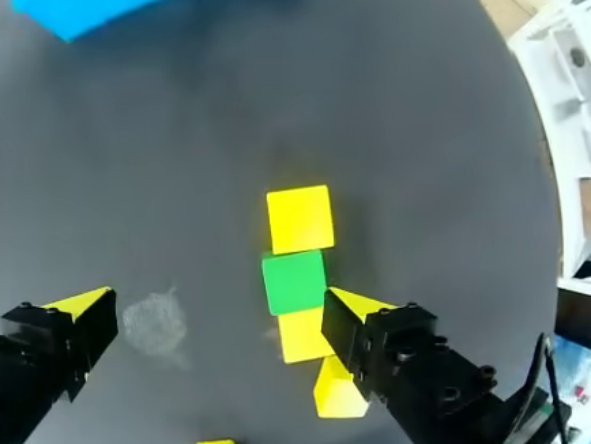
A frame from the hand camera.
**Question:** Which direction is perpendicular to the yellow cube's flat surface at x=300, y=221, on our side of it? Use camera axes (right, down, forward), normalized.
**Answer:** x=0.01, y=0.09, z=-1.00

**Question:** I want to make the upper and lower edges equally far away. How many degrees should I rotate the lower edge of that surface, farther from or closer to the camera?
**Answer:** Turn it closer to the camera by 5 degrees

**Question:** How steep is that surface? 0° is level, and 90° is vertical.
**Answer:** 3 degrees

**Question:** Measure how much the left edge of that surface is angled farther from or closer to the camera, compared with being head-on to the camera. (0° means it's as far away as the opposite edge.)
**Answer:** Closer by 2 degrees

